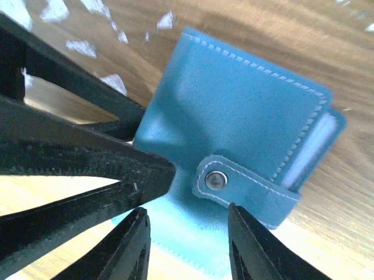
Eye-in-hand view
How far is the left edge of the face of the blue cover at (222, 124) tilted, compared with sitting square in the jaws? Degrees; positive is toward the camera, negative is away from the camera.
-12
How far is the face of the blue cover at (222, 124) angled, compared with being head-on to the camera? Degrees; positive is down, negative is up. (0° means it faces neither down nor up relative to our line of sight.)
9
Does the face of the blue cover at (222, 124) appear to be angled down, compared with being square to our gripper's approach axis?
no
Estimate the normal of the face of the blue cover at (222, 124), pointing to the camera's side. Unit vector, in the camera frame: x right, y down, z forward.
(-0.22, 0.22, -0.95)
